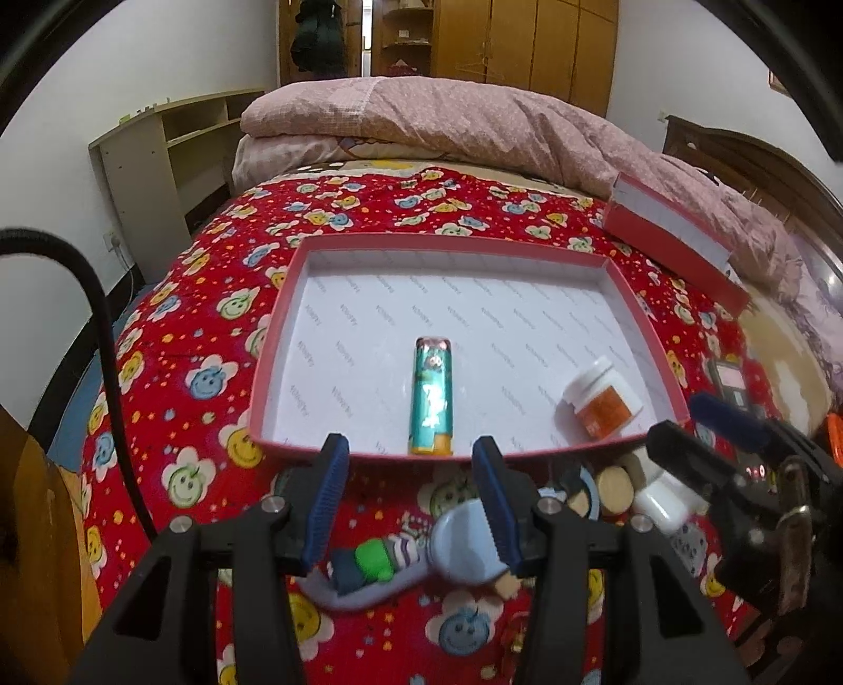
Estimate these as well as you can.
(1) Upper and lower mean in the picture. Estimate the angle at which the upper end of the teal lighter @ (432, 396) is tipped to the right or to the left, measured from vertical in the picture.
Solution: Right by 3 degrees.
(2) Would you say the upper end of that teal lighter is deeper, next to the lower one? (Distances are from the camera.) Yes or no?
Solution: Yes.
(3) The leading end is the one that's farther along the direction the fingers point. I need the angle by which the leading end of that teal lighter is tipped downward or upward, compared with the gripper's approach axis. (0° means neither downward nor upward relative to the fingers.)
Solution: Up by 41 degrees.
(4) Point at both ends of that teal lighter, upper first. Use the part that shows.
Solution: (435, 337) and (428, 455)
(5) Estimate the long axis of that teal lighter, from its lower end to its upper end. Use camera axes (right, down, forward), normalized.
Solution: (0.06, -0.80, 0.60)
